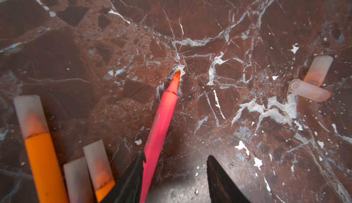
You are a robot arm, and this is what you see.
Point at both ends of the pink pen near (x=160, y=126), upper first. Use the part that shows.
(x=178, y=69) and (x=138, y=202)
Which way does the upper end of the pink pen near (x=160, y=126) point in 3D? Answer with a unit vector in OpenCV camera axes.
x=0.29, y=-0.94, z=0.16
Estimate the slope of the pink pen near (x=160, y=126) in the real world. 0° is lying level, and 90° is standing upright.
2 deg
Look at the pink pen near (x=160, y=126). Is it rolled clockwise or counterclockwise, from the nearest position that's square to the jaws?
clockwise
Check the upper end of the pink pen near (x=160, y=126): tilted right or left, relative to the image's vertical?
right
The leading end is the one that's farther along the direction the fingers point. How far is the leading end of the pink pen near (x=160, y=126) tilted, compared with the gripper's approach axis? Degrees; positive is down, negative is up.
-50
